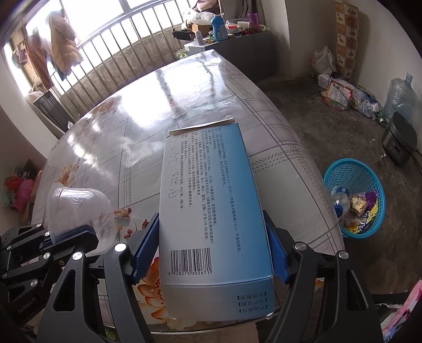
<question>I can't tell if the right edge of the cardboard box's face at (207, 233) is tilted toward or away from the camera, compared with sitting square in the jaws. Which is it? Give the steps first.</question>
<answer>Normal (right, down, forward): x=-0.19, y=-0.59, z=-0.79
Line between the fingertips: x=1.00, y=0.00, z=0.01
Result: toward the camera</answer>
